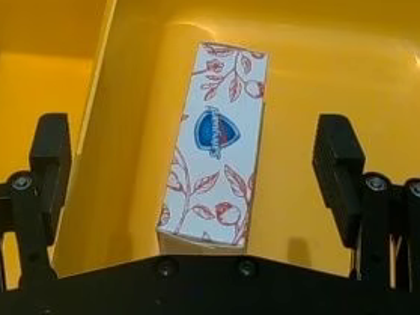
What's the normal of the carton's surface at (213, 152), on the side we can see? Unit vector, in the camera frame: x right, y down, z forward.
[0.02, -0.45, -0.89]

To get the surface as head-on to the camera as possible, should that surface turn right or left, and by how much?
Turn it 2 deg left.

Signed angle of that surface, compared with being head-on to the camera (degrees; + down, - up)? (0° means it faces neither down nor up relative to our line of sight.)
-27

